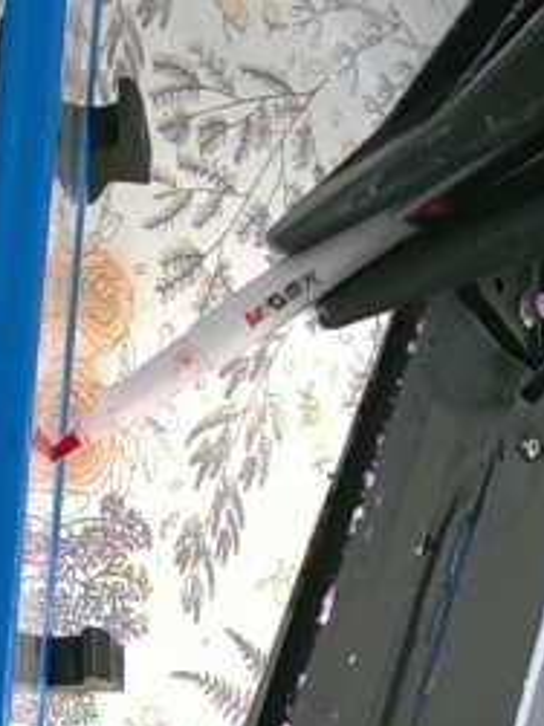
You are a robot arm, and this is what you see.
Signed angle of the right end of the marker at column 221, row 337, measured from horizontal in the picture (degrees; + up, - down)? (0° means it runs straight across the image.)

35

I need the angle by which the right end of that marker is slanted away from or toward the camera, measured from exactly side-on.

5° toward

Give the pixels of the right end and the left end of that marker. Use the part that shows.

column 407, row 207 and column 50, row 455

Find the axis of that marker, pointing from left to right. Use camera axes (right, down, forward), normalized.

x=0.84, y=-0.55, z=-0.06

